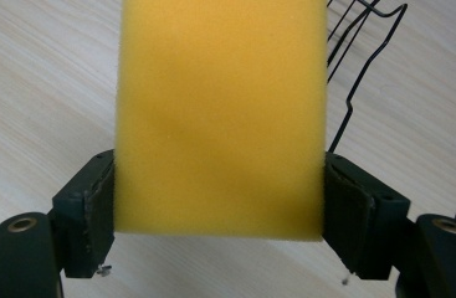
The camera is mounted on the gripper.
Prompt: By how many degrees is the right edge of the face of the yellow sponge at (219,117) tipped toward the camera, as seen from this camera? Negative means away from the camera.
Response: -5

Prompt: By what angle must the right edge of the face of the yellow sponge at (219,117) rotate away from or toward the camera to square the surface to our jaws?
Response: turn it away from the camera by 1 degree

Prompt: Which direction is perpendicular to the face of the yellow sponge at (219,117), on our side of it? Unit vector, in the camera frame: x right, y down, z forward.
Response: x=0.12, y=0.00, z=-0.99

